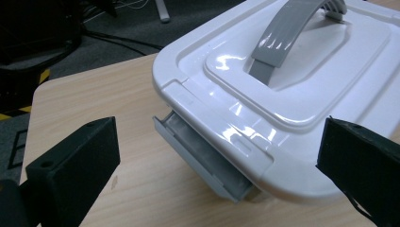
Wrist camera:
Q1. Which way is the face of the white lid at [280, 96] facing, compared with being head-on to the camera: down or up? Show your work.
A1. Normal (right, down, forward): x=-0.03, y=-0.57, z=-0.82
Result: up

